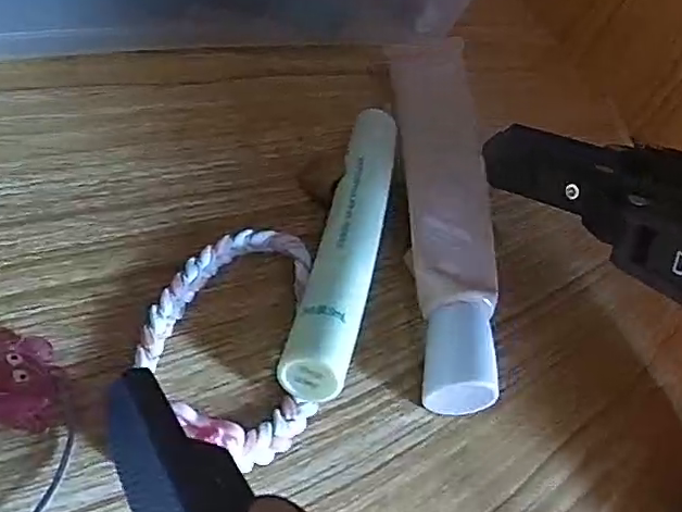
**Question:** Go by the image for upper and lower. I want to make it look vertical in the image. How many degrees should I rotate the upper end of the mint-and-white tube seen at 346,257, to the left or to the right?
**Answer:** turn it left by 15°

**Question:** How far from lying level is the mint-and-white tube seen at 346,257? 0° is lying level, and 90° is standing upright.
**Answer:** 1°

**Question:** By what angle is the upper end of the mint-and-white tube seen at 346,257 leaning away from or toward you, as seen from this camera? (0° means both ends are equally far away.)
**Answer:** away by 49°

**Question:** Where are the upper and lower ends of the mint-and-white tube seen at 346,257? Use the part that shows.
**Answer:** 378,109 and 302,401

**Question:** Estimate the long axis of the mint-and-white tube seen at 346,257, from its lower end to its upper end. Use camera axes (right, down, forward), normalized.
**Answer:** x=0.19, y=-0.66, z=0.72

